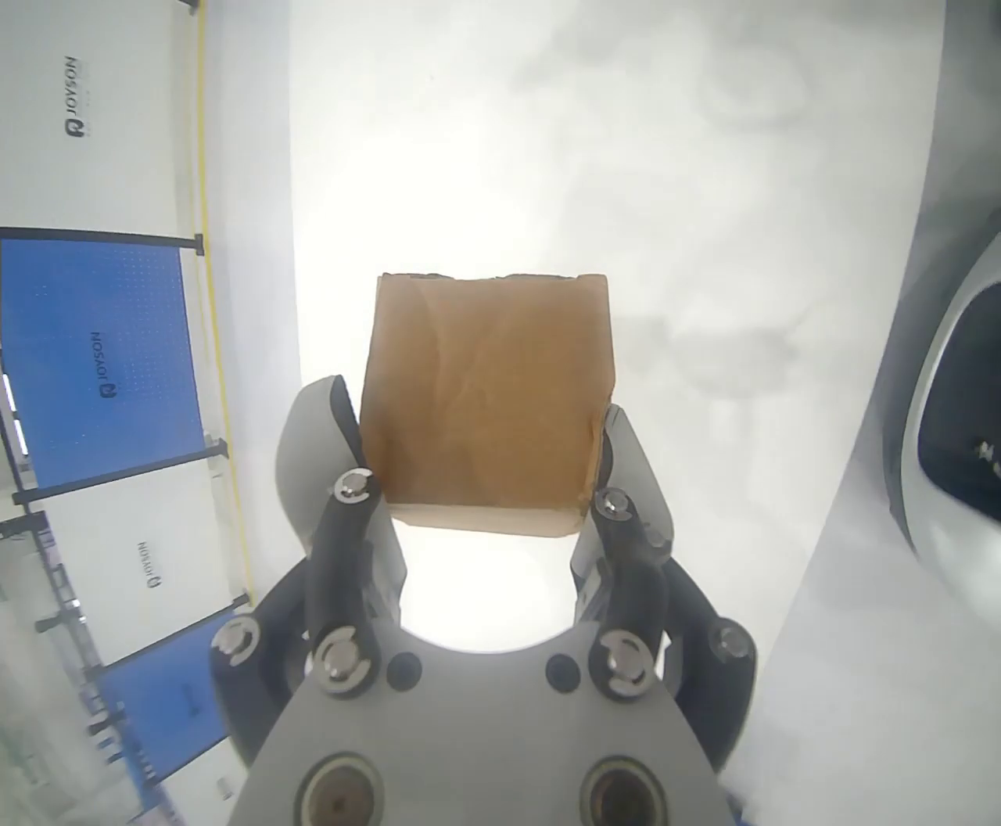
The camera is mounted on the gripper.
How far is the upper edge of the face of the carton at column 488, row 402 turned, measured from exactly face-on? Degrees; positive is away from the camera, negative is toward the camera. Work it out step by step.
Normal (right, down, forward): [-0.01, -0.18, -0.98]
Result: 12

